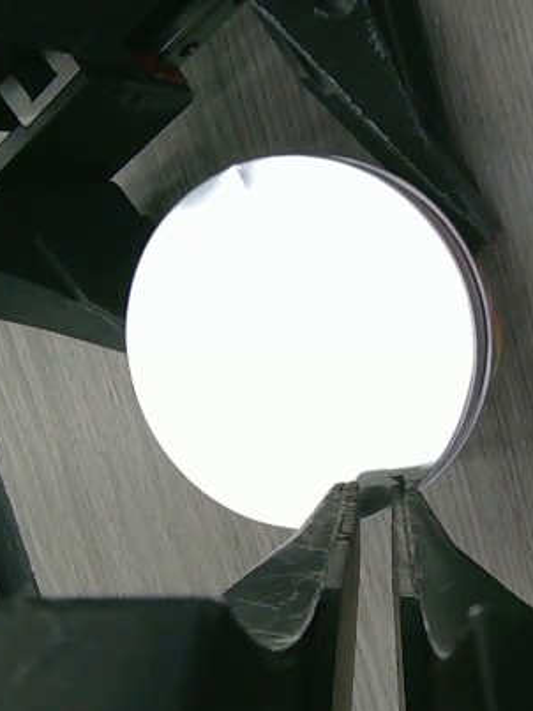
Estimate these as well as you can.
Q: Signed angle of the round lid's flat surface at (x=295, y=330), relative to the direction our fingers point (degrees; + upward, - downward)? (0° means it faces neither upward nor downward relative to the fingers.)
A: 40
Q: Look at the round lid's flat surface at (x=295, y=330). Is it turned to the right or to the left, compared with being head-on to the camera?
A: left
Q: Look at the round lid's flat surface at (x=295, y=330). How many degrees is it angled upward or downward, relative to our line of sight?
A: 3° down
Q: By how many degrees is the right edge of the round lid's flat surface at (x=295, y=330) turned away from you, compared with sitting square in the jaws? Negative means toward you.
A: -15
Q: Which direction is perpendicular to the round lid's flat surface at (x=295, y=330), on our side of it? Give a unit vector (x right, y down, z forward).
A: (-0.43, 0.08, -0.90)
